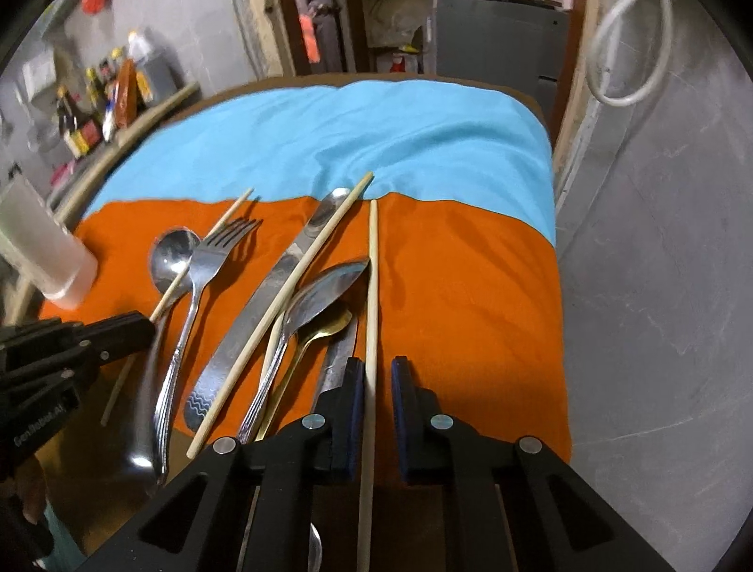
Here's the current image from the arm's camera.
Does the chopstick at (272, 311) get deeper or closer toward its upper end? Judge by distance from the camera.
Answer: deeper
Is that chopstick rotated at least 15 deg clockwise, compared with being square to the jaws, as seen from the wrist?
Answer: yes
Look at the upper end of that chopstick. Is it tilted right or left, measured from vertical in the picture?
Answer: right
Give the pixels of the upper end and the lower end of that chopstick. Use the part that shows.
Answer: (371, 173) and (189, 458)
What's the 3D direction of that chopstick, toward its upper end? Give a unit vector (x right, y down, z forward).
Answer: [0.43, -0.79, 0.45]
